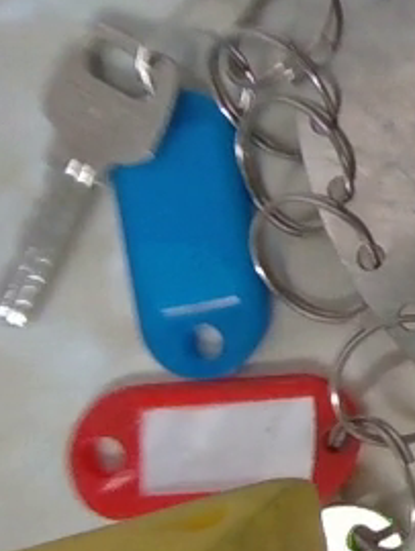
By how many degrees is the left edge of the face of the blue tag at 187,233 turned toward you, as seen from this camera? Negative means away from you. -31
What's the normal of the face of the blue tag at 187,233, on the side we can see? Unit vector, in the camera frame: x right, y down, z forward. x=-0.50, y=0.02, z=-0.87
